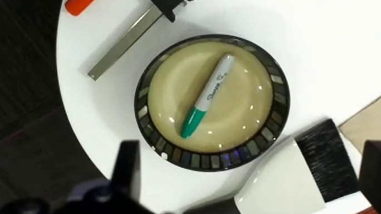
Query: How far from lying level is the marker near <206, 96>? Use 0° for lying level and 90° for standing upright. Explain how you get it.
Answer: Ends: lower <183, 138>; upper <230, 54>
Axis, upper to lower (right, down, forward): x=-0.47, y=0.84, z=0.25
Up: x=0.06, y=0.46, z=-0.89
Result: 8 degrees
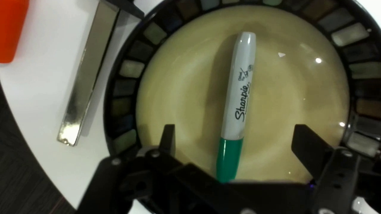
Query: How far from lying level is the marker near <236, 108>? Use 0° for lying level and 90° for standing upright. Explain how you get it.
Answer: Ends: lower <224, 183>; upper <247, 31>
Axis, upper to lower (right, down, forward): x=-0.10, y=0.97, z=0.22
Up: x=-0.04, y=0.26, z=-0.96
Result: 3 degrees
